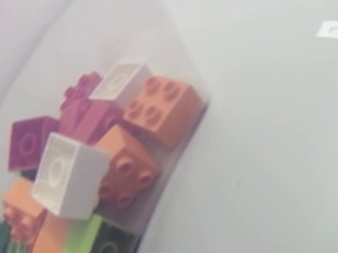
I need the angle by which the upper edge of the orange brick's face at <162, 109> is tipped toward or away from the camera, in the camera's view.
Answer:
Toward by 10 degrees
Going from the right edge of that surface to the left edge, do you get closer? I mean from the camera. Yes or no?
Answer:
Yes
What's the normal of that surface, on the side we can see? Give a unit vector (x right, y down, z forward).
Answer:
x=0.76, y=0.14, z=-0.64
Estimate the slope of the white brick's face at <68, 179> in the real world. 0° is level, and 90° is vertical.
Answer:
83 degrees
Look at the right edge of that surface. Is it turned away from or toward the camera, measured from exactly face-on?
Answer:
Away
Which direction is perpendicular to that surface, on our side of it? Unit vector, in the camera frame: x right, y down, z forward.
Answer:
x=0.77, y=0.16, z=-0.61
